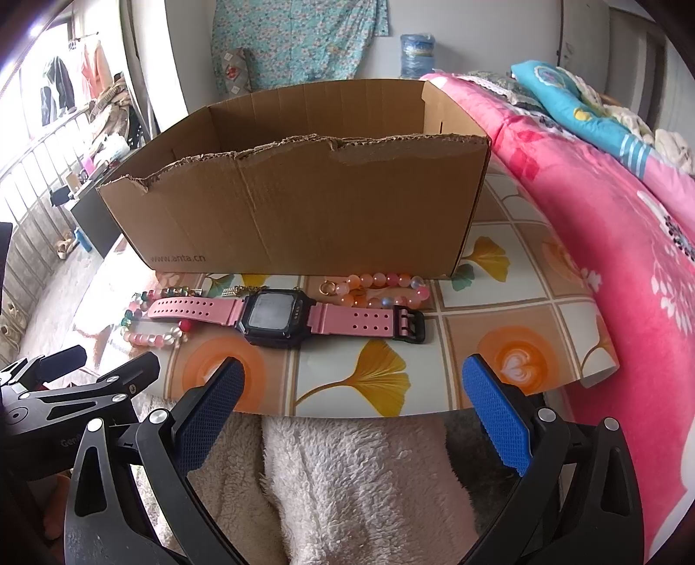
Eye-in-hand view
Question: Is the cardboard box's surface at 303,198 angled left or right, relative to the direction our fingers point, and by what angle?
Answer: Left by 6°.

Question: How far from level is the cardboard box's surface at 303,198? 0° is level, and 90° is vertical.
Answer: 88°.

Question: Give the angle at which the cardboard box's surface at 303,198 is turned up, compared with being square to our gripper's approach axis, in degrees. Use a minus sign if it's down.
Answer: -40

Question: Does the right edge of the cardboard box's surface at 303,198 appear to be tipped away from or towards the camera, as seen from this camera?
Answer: Towards the camera.

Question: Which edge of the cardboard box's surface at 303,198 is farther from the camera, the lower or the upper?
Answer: The lower edge.

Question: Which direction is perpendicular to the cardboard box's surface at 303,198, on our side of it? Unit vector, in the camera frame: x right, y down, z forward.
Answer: x=-0.10, y=0.81, z=-0.58

